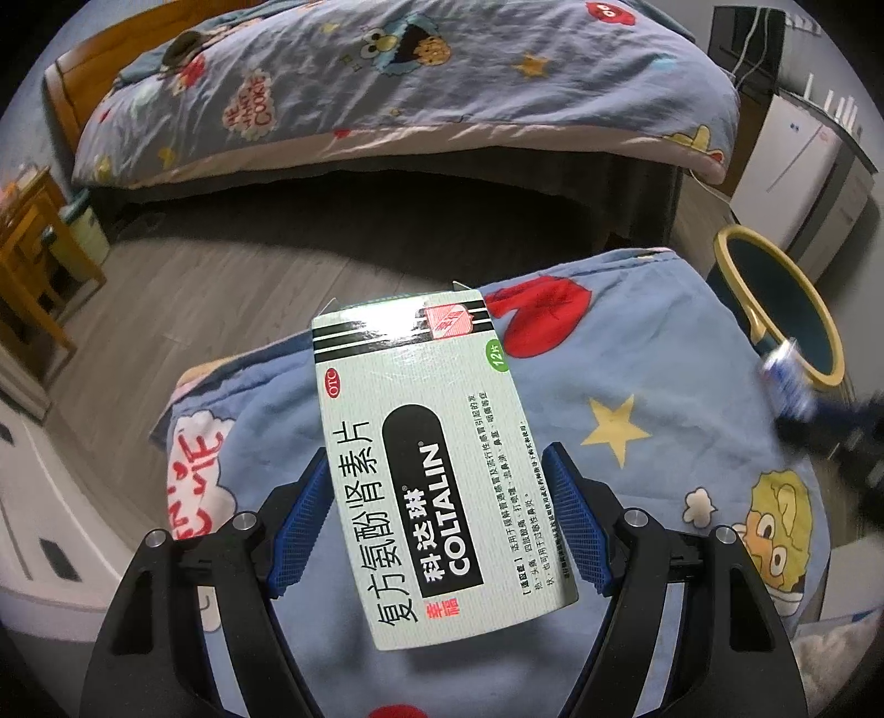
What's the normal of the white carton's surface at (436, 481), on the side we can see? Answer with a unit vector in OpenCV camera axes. [0.08, -0.43, -0.90]
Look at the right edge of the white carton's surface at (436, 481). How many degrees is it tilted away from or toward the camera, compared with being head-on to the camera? 4° away
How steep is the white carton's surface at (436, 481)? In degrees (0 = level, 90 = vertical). 6°
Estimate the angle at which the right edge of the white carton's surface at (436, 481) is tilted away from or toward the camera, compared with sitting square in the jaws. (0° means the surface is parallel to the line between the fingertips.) 4° away
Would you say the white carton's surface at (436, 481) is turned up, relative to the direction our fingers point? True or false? true
